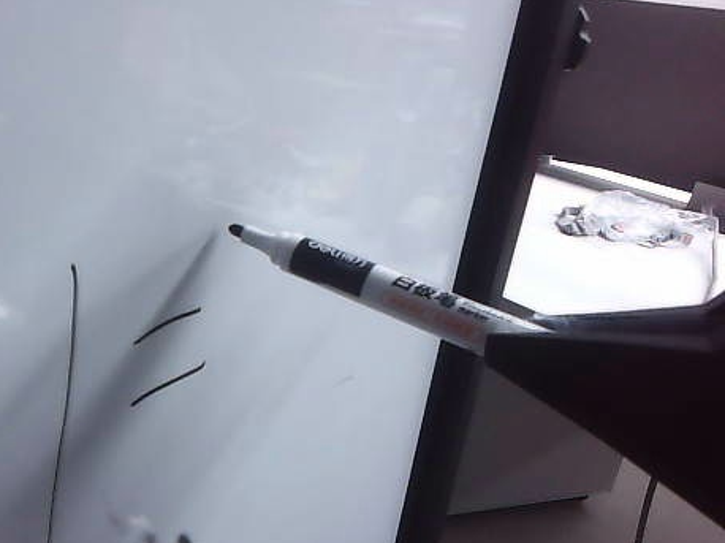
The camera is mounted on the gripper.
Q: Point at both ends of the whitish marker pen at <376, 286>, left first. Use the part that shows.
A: <230, 227> and <536, 350>
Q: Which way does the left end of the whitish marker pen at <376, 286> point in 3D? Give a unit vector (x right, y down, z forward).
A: (-0.88, -0.36, 0.31)
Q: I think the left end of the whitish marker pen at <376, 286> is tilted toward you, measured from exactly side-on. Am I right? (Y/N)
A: N
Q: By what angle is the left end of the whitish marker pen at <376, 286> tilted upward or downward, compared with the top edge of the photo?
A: 22 degrees upward
